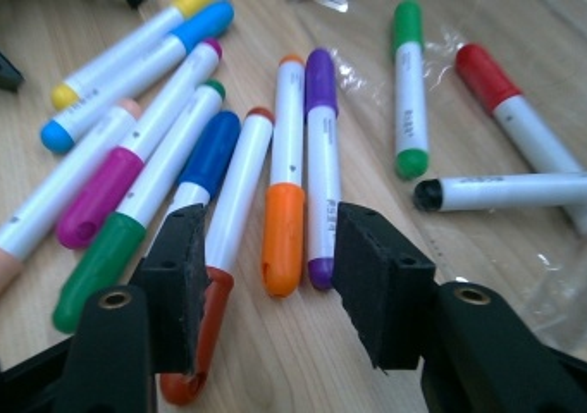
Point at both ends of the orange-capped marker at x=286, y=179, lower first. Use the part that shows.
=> x=280, y=297 and x=292, y=55
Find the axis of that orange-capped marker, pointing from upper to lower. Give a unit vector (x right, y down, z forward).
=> (-0.03, 0.88, -0.48)
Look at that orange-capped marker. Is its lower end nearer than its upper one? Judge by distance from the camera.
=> yes
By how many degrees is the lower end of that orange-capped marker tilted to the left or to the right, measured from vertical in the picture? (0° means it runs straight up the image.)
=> to the left by 3 deg
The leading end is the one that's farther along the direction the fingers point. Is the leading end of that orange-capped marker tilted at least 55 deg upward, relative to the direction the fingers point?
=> no
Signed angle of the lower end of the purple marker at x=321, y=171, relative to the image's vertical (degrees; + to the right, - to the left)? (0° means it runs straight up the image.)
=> 0
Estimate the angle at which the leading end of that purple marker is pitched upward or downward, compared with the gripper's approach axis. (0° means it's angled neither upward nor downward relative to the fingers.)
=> upward by 44 deg
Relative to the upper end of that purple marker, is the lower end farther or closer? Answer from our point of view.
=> closer
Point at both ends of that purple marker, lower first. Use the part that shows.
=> x=322, y=288 and x=320, y=48
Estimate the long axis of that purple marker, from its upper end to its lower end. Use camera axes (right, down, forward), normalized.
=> (-0.03, 0.88, -0.47)
